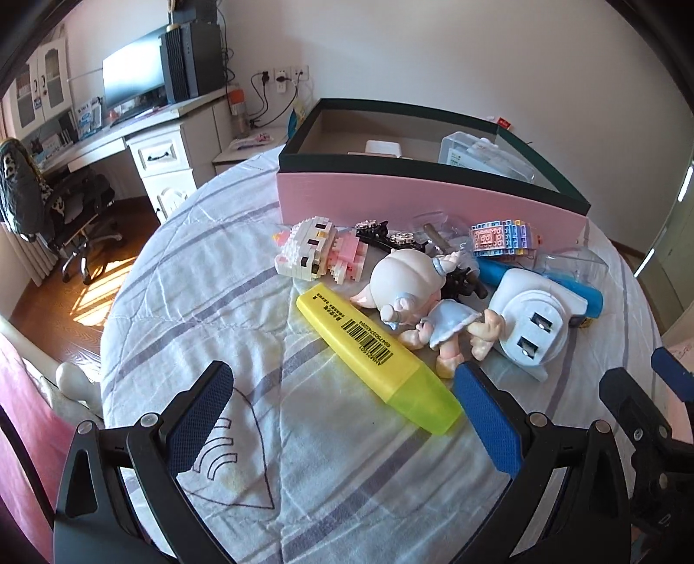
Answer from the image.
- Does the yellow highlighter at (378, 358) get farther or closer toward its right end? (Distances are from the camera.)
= Closer.
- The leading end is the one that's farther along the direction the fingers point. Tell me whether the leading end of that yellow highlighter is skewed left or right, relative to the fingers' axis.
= Left.
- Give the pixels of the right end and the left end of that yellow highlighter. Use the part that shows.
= (452, 425) and (305, 289)
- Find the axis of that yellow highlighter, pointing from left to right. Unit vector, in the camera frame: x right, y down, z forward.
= (0.66, 0.54, -0.52)
